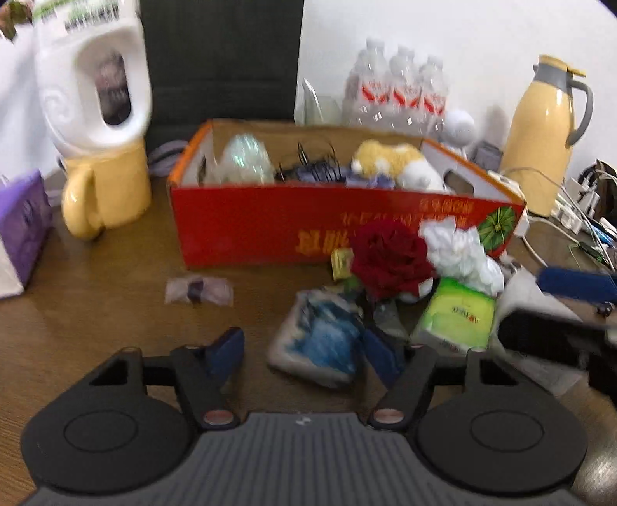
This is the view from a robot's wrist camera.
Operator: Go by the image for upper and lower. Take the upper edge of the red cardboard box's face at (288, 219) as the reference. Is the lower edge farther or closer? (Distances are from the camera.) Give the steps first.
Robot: Normal (right, down, forward): (0.18, 0.63, -0.76)
Result: Farther.
